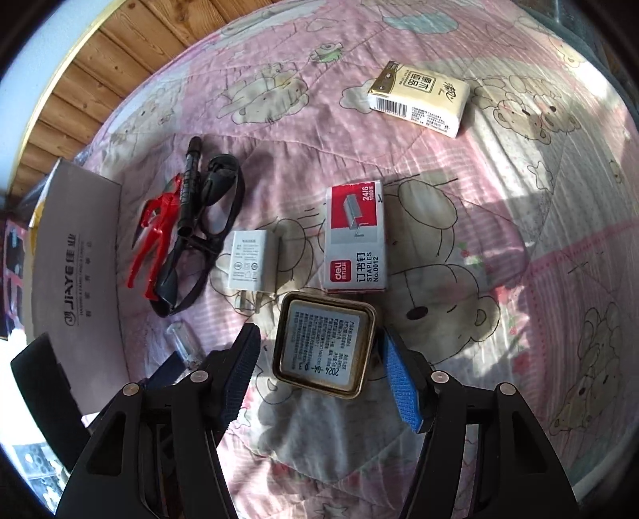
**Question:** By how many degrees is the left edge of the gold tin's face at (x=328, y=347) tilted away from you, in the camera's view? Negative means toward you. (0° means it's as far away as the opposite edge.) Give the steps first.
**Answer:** Normal (right, down, forward): (-0.28, -0.18, -0.94)
Result: 14

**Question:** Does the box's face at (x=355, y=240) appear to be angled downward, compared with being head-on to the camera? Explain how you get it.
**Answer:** Normal (right, down, forward): (-0.33, -0.18, -0.93)
Result: No.

